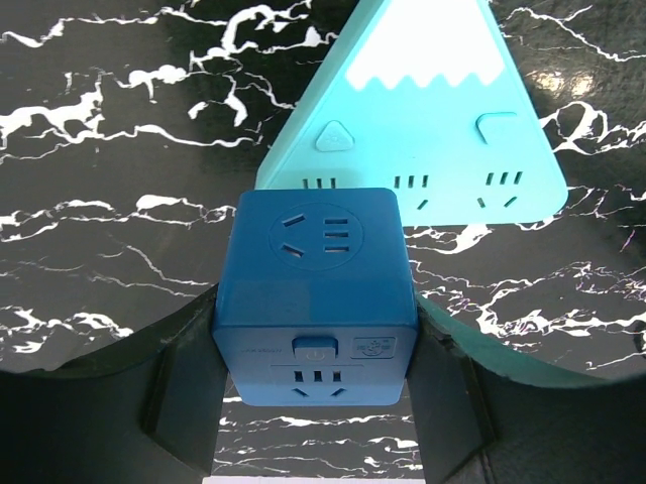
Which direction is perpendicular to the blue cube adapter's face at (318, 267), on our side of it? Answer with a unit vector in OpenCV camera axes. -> (-0.03, -0.61, -0.79)
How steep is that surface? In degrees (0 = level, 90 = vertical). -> 73 degrees
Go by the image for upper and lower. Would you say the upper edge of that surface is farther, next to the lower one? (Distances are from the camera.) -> yes
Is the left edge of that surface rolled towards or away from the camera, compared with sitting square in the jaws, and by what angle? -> 2 degrees away
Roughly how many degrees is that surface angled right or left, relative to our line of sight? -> 3 degrees left
